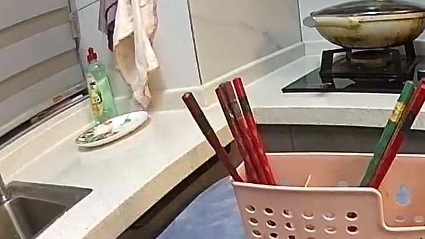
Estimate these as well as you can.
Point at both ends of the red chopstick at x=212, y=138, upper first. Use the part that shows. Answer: x=185, y=92 and x=240, y=183
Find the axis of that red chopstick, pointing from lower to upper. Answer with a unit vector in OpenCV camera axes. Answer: [-0.44, -0.74, -0.51]
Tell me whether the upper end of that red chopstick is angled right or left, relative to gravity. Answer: left
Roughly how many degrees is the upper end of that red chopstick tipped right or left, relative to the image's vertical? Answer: 31 deg left
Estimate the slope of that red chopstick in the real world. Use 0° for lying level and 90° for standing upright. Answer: 69 deg
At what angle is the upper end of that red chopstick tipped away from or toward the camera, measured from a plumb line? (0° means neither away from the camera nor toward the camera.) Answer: 15 deg toward
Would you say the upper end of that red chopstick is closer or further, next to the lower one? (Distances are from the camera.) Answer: closer
